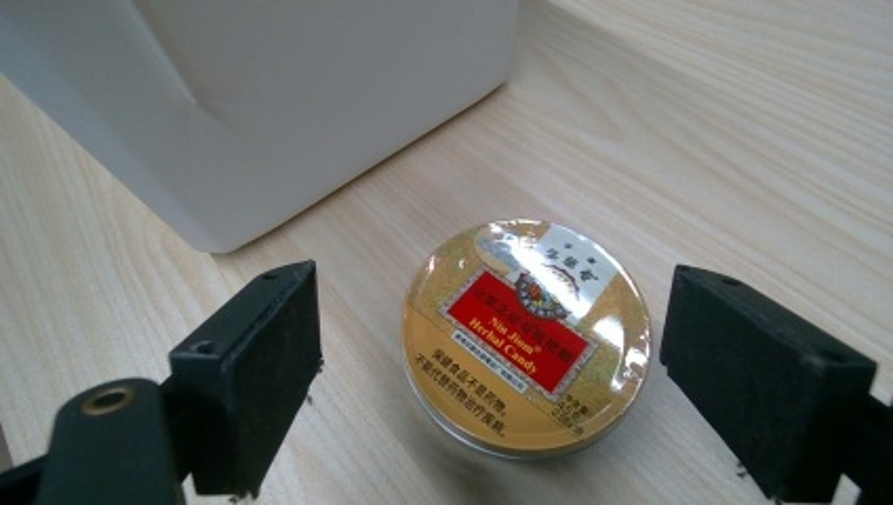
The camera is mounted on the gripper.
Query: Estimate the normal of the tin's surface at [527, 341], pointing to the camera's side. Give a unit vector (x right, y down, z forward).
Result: x=-0.07, y=-0.53, z=-0.84
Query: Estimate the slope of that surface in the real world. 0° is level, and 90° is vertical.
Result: 1 deg
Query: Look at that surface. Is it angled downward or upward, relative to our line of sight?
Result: Upward
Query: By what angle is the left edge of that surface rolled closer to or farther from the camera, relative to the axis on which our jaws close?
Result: 5 deg farther from the camera
